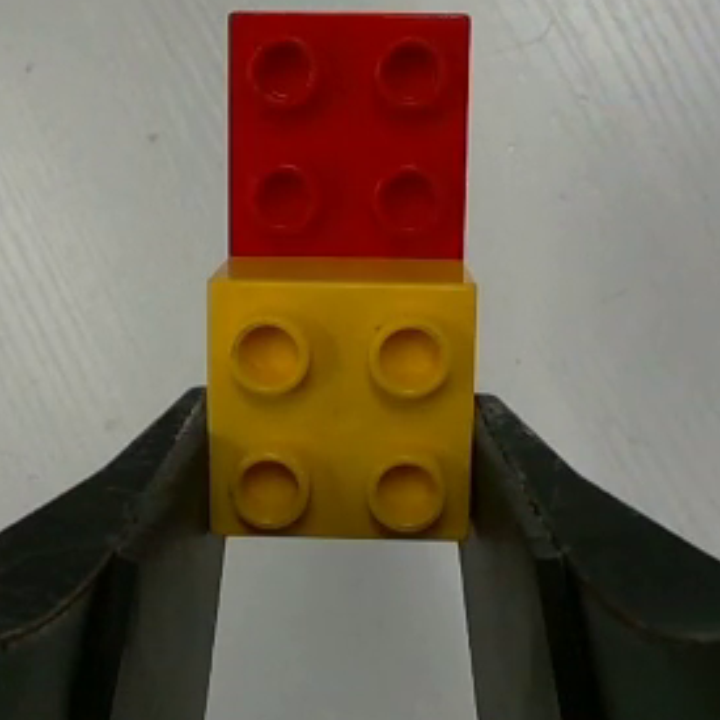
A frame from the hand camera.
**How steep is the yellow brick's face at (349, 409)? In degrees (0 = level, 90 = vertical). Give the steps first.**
Normal (right, down, forward): (0.00, 0.23, -0.97)
Up: (-0.11, 0.08, -0.99)
Result: 11°

